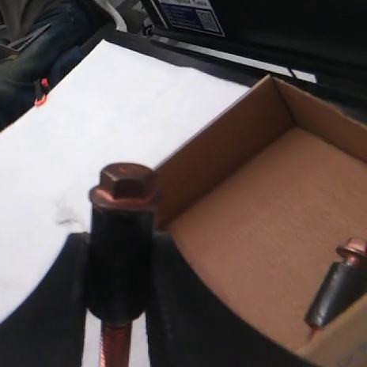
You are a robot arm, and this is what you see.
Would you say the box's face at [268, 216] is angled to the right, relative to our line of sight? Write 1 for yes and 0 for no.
0

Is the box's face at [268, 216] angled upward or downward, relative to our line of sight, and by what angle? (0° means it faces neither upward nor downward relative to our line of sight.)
Upward by 32°

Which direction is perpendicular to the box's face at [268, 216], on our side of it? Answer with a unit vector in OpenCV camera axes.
(-0.46, -0.56, -0.69)

